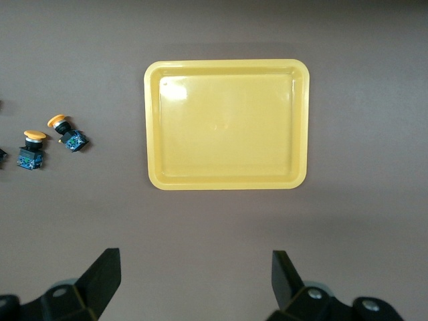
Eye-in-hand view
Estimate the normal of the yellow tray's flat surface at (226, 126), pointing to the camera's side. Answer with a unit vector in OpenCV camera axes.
[-0.02, 0.13, -0.99]
